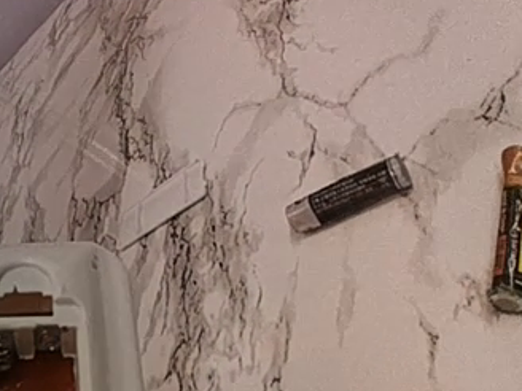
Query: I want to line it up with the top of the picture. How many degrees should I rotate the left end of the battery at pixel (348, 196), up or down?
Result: Turn it up by 25 deg.
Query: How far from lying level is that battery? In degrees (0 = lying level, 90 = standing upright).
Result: 1 deg.
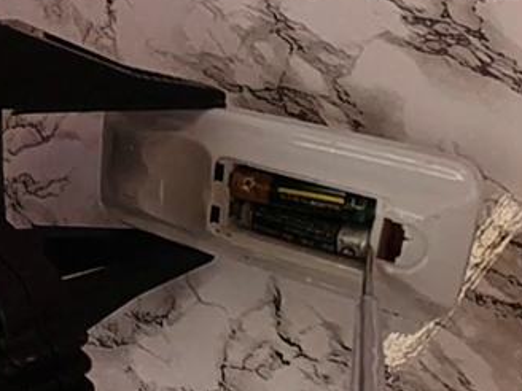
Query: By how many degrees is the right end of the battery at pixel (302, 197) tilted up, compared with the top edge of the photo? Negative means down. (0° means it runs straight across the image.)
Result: -13
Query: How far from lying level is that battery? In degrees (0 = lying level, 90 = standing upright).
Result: 10 deg.
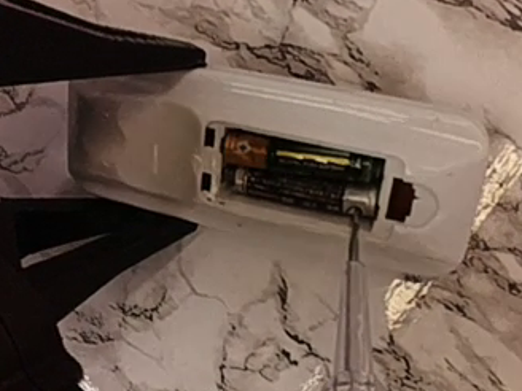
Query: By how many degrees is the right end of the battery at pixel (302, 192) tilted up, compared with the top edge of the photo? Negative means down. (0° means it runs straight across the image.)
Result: -9
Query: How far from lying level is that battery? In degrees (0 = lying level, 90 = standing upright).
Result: 3 deg.
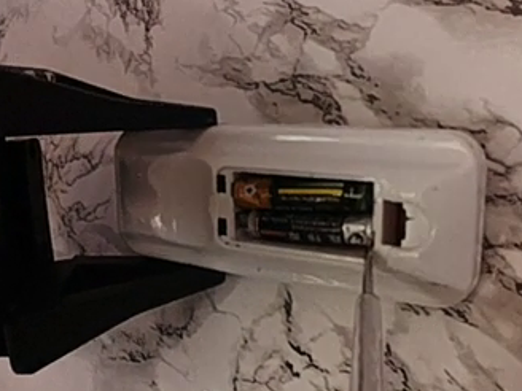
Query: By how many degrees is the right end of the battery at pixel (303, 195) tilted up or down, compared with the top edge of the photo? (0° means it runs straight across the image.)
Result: Down by 4 deg.
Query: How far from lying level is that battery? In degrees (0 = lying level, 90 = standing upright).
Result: 4 deg.
